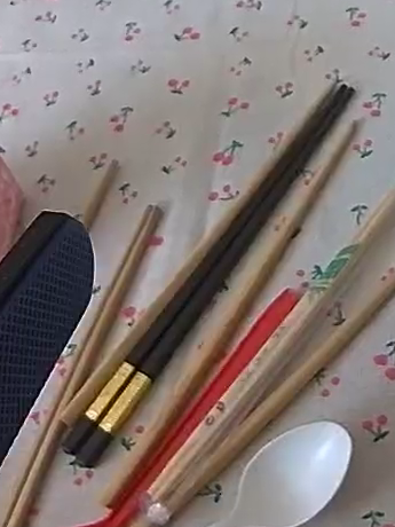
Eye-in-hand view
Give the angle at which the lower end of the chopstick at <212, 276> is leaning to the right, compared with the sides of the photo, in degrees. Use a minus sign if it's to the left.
-35
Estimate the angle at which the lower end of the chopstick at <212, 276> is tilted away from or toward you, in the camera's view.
Toward by 20°
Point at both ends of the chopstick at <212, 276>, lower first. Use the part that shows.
<79, 463> and <346, 85>
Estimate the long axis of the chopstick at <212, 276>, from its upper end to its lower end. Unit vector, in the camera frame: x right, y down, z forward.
x=-0.56, y=0.77, z=-0.31
